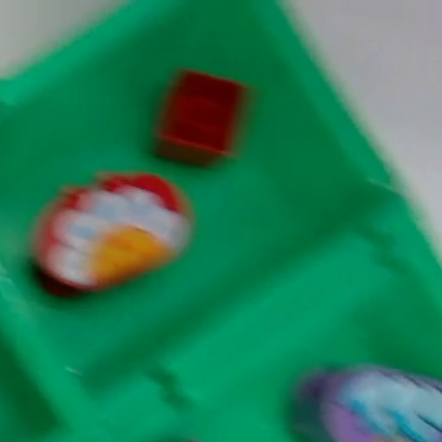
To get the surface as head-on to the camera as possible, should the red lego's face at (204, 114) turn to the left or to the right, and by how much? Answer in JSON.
{"turn": "left", "degrees": 14}
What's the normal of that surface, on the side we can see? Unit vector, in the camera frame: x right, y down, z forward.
[0.28, -0.03, -0.96]
